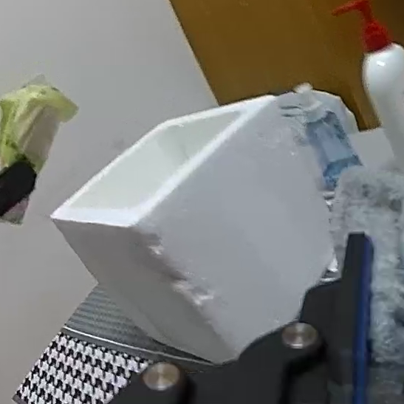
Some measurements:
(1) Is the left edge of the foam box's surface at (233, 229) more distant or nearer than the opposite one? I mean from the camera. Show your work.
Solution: Normal (right, down, forward): (0.60, -0.02, -0.80)
Result: nearer
